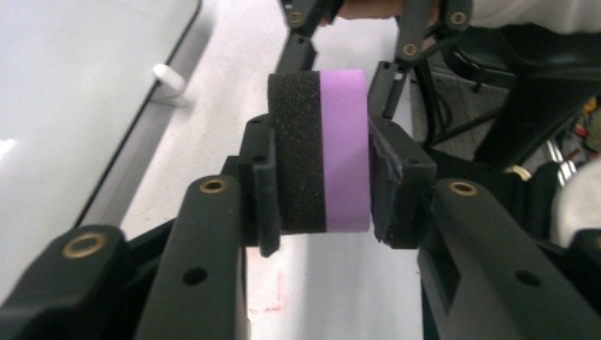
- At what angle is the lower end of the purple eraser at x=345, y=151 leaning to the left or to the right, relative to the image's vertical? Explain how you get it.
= Ends: lower x=347, y=231; upper x=343, y=69
Result: 2° right.
